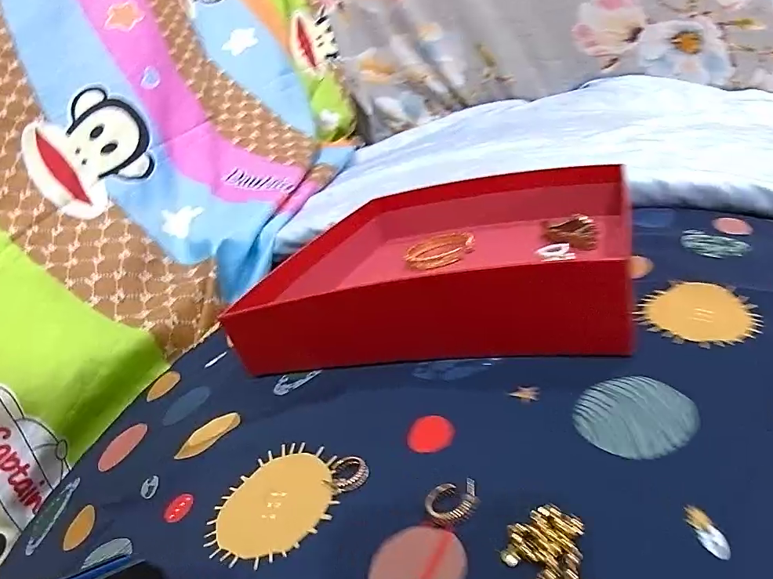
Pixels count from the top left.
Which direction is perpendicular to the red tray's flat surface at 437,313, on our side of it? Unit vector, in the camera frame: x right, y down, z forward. [-0.38, 0.47, -0.79]
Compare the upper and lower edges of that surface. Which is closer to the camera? Upper
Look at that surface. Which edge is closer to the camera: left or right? Right
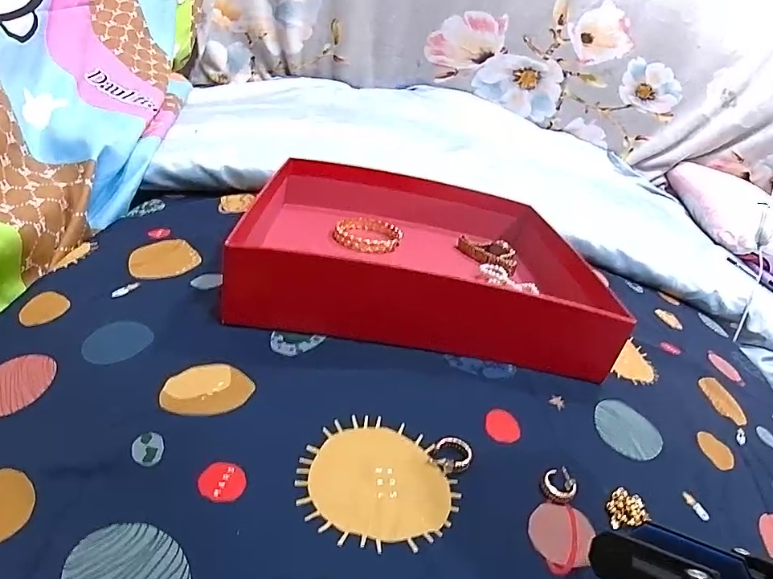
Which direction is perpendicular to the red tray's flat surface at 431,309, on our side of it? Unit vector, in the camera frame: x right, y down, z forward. [0.03, 0.46, -0.89]
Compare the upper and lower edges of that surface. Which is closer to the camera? Upper
